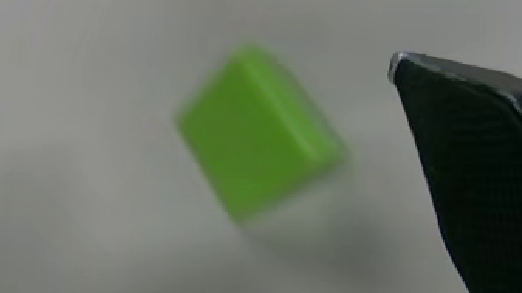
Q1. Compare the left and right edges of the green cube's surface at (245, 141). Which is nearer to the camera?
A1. right

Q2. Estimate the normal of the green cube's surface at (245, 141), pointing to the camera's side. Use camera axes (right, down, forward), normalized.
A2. x=-0.68, y=0.14, z=-0.72

